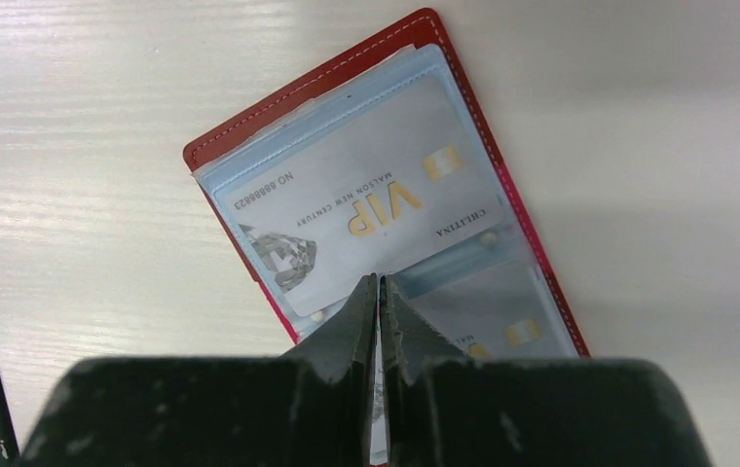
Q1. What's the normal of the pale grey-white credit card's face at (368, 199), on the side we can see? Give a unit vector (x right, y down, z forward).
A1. [-0.11, 0.26, -0.96]

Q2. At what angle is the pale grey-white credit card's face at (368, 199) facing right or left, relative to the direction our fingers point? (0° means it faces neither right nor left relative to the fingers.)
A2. Left by 6°

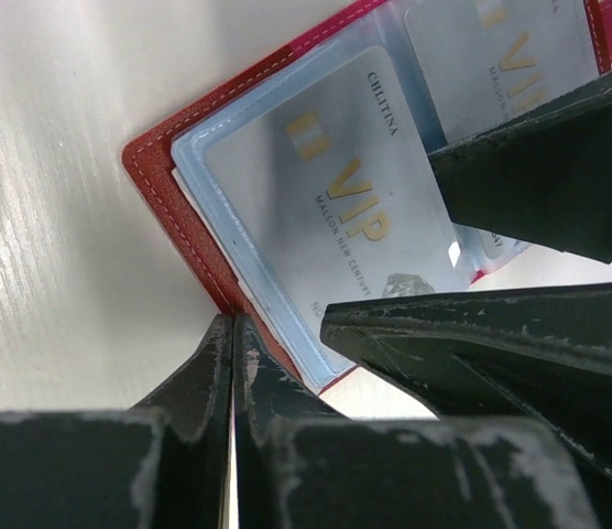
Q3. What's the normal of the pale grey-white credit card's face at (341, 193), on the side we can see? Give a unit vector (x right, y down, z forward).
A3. [0.26, 0.31, -0.91]

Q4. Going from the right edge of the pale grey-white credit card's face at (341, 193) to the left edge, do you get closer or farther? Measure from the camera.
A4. Closer

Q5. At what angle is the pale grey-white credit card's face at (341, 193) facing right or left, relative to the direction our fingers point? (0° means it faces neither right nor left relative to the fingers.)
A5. Right by 9°

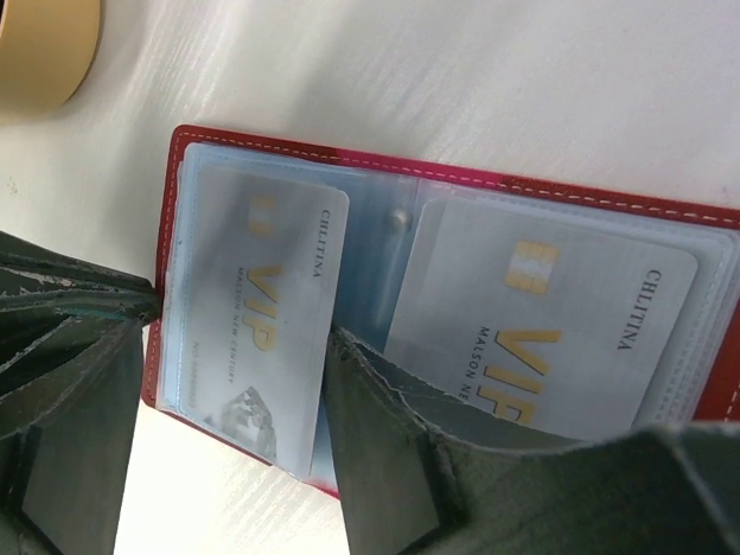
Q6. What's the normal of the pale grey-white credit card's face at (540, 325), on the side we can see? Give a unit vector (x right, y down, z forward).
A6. [-0.28, 0.08, -0.96]

